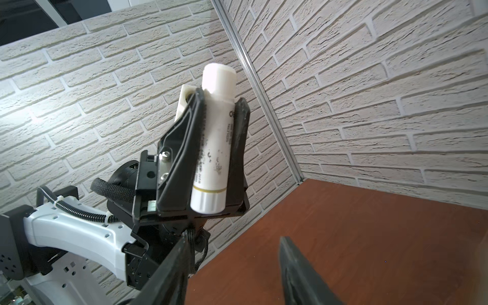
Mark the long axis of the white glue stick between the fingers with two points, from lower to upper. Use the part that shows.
(x=208, y=214) and (x=222, y=64)
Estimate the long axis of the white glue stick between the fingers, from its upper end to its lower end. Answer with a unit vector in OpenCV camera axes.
x=-0.11, y=0.99, z=0.10
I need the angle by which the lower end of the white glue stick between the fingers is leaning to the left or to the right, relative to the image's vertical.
Left by 5°
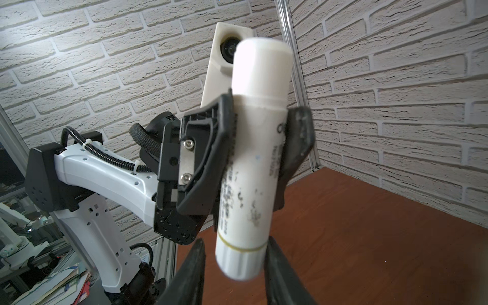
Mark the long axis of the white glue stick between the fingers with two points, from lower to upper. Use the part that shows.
(x=237, y=280) and (x=267, y=38)
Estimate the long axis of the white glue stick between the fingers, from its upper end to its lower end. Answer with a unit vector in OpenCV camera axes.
x=-0.12, y=0.97, z=0.23
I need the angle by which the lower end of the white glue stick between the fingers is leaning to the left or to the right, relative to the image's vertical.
Left by 7°
